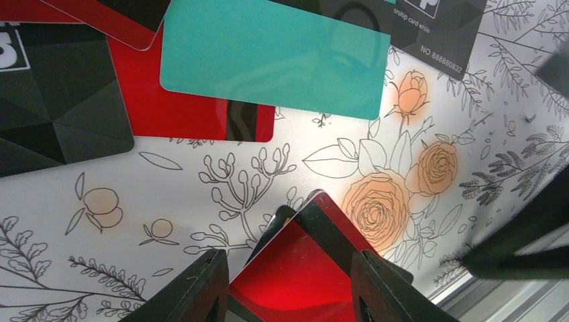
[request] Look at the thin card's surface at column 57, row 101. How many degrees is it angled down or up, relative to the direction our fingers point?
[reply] 15° up
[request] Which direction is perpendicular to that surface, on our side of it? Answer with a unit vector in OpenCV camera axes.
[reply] x=0.37, y=0.15, z=-0.92
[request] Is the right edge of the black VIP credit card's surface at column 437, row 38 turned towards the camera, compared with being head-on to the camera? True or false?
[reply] false
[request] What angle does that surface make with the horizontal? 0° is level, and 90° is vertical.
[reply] 0°
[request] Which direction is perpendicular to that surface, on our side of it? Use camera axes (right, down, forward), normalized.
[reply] x=0.37, y=0.14, z=-0.92
